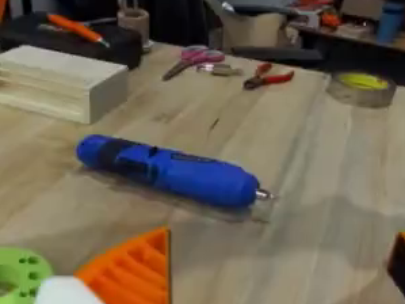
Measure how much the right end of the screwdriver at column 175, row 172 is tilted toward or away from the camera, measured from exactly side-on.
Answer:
22° toward the camera
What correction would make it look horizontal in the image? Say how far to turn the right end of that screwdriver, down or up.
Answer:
Turn it 15° up
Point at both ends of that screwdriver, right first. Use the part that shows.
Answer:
column 273, row 198 and column 77, row 145
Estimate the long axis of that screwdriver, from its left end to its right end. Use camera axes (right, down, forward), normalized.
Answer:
[0.92, 0.23, -0.32]
